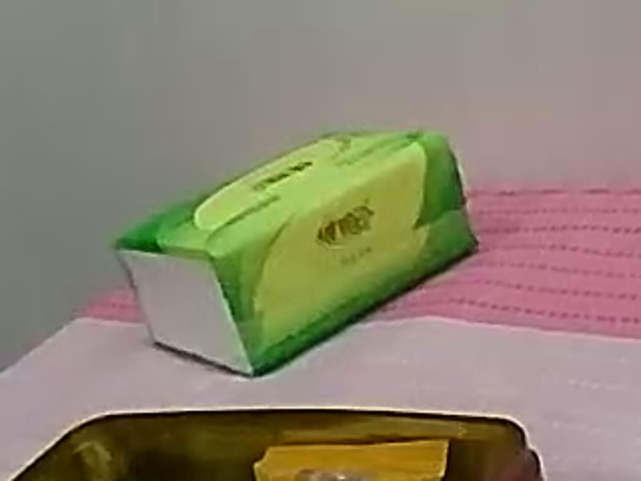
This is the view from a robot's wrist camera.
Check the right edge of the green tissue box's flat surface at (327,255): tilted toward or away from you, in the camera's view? away
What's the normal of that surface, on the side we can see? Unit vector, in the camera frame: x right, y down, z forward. [0.55, 0.06, -0.83]
